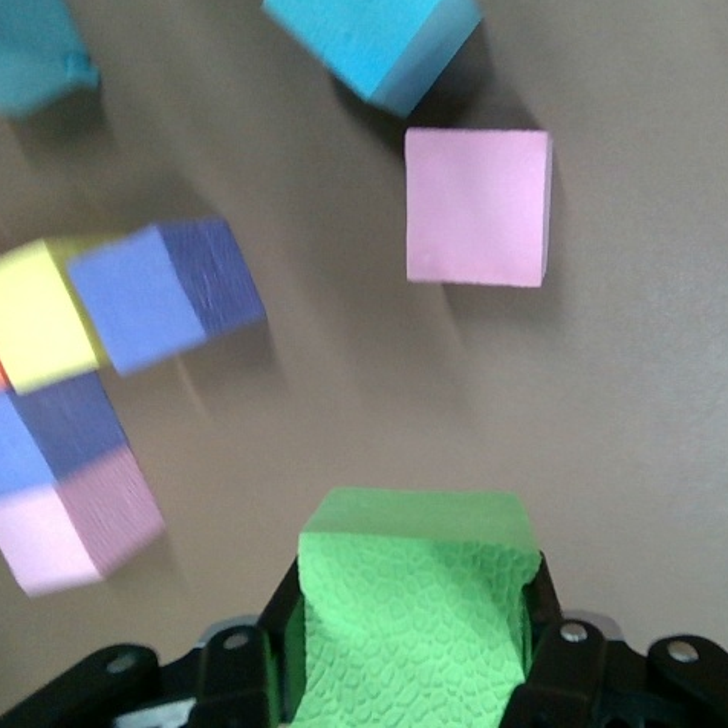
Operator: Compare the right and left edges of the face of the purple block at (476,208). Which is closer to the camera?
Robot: The right edge.
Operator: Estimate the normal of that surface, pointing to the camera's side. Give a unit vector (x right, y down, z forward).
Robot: x=-0.34, y=0.27, z=-0.90
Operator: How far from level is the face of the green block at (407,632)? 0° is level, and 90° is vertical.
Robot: 23°.
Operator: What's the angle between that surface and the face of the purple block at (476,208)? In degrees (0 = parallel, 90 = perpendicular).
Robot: 23°.
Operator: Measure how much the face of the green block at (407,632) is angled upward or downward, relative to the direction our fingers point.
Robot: 11° upward.
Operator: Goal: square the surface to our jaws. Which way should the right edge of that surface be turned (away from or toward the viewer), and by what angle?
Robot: 0°.
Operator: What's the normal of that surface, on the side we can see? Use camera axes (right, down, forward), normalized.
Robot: x=-0.16, y=-0.08, z=-0.98
